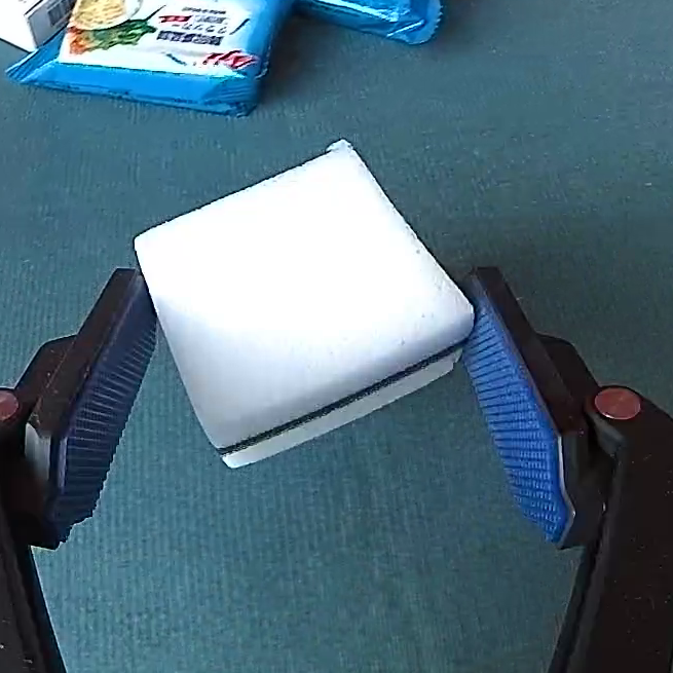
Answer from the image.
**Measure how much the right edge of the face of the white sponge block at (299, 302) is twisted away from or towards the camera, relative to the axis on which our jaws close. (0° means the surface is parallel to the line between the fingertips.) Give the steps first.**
Normal (right, down, forward): x=0.00, y=-0.37, z=-0.93
Line between the fingertips: x=1.00, y=-0.01, z=0.06
Result: 3° towards the camera

